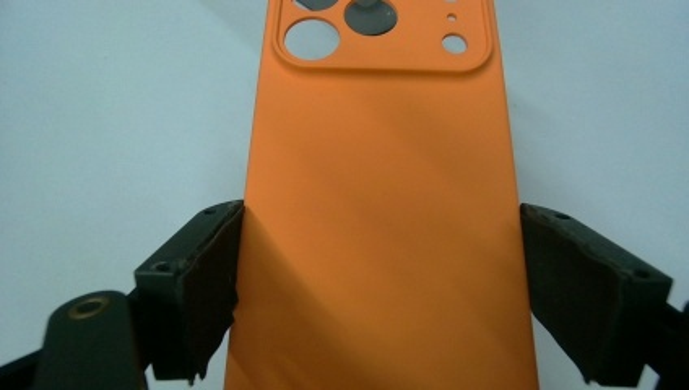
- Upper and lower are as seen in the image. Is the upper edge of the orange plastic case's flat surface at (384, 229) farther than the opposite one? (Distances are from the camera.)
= yes
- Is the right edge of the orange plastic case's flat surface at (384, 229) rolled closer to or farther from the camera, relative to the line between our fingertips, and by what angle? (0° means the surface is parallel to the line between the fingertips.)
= 2° closer
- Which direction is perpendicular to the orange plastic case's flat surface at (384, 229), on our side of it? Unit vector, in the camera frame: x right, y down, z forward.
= [-0.03, -0.25, -0.97]
